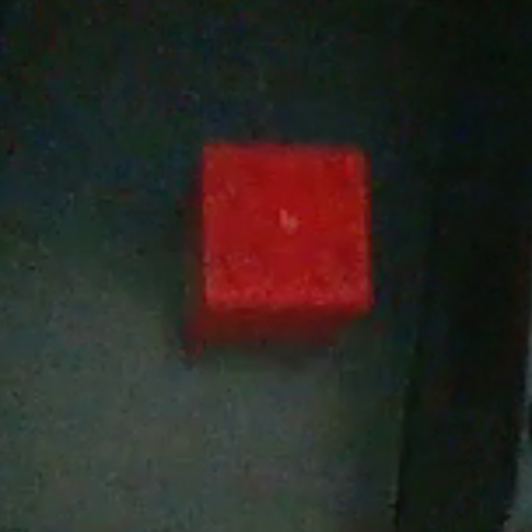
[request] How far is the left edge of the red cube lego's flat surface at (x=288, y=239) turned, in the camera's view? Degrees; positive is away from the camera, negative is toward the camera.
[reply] -7
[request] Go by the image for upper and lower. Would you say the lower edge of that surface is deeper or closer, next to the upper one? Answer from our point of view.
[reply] closer
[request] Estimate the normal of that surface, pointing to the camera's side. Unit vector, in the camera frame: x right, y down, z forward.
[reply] [0.11, -0.24, -0.96]
